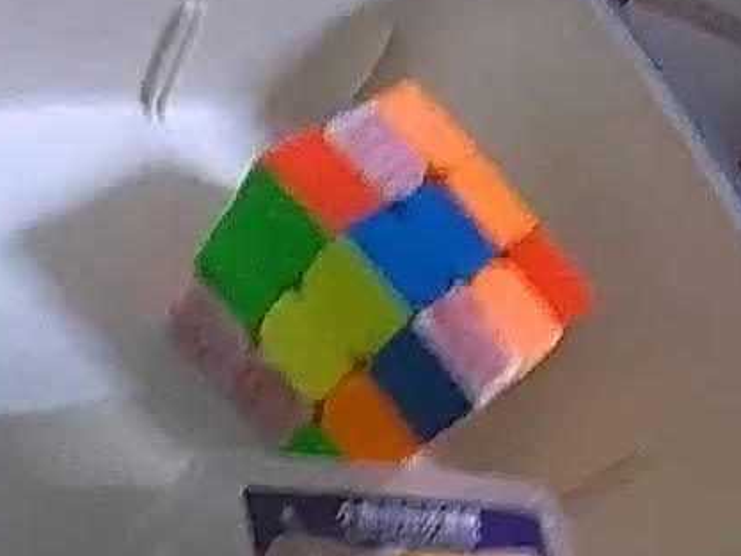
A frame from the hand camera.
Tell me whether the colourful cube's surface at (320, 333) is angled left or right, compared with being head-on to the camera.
Left
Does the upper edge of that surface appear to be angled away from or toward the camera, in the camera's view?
Toward the camera
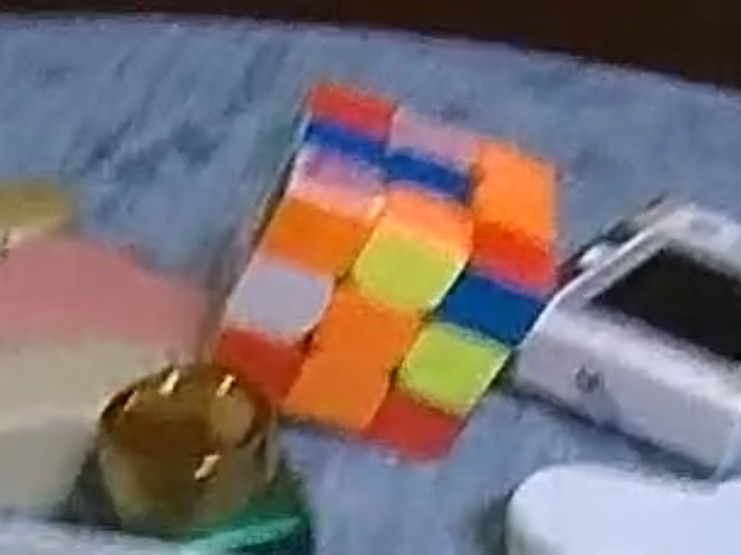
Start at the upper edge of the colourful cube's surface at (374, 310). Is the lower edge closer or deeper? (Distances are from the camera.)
Deeper
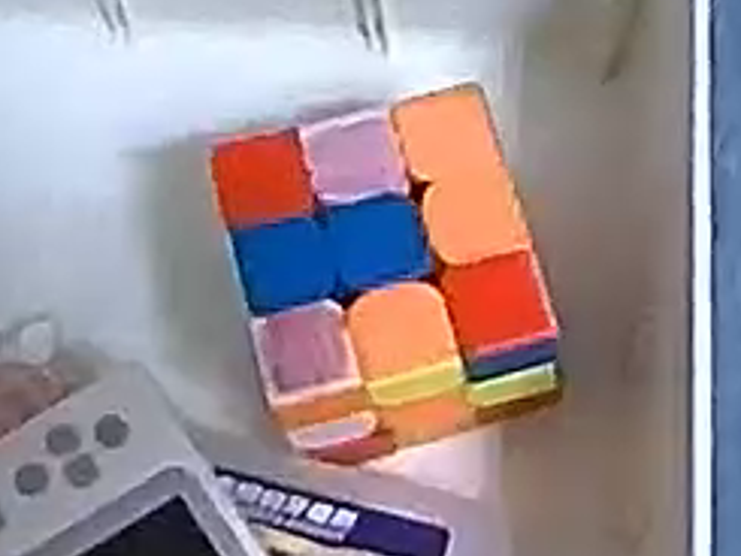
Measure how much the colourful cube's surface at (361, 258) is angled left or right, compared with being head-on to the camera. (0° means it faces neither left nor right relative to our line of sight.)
6° left
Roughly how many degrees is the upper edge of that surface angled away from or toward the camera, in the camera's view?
21° away from the camera
